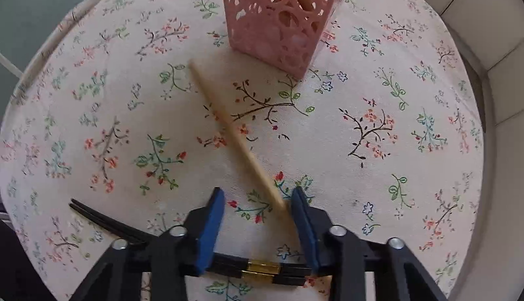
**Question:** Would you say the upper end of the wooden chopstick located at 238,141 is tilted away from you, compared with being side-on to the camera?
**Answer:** Yes.

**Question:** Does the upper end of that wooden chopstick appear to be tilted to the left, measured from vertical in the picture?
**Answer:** Yes.

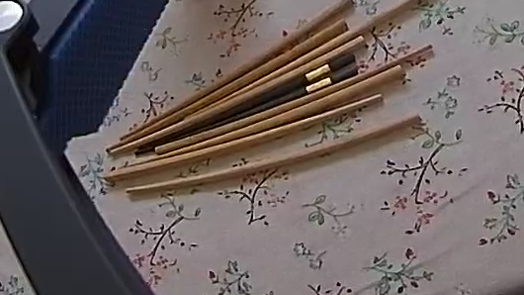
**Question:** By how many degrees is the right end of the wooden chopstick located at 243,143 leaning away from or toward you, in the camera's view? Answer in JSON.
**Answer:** {"direction": "toward", "degrees": 16}

